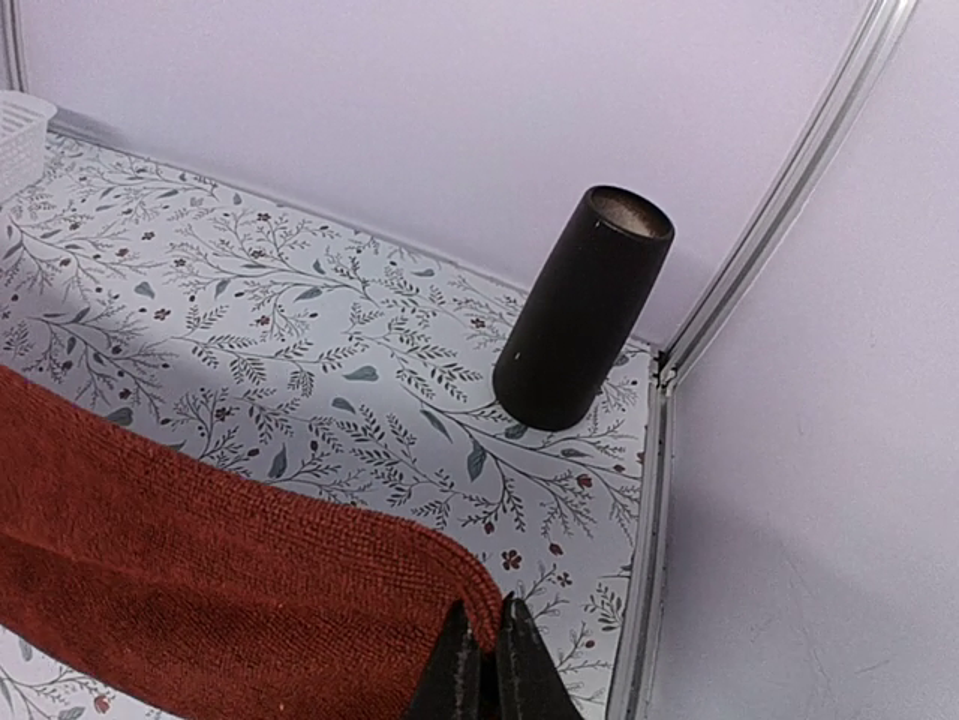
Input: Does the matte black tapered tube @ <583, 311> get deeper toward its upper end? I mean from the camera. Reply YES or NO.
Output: NO
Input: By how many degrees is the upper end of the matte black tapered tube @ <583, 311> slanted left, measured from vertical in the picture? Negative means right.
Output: -26
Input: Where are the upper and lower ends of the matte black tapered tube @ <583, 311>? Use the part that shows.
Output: <636, 195> and <526, 425>
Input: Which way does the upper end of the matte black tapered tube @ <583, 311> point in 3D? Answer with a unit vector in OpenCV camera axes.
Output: (0.24, -0.70, -0.67)
